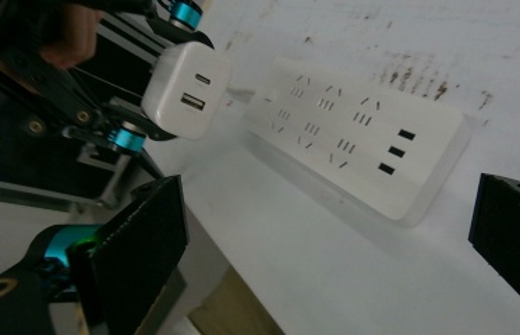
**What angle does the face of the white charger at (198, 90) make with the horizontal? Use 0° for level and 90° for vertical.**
76°.

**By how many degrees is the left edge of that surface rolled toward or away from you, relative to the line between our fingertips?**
Toward me by 29°.

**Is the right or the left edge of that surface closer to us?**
The left edge.

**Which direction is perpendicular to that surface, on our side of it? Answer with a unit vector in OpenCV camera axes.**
(0.39, 0.26, -0.88)

